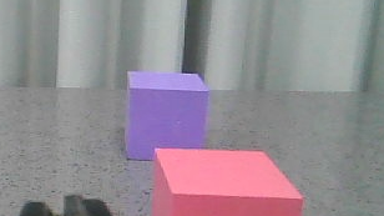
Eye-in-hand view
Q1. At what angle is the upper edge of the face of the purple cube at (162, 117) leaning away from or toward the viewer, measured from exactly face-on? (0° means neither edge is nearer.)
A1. toward by 18°

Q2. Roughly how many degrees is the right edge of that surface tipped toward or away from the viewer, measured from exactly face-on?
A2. away by 6°

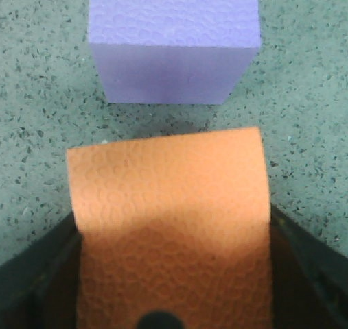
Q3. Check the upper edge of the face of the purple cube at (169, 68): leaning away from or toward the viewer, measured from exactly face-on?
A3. toward

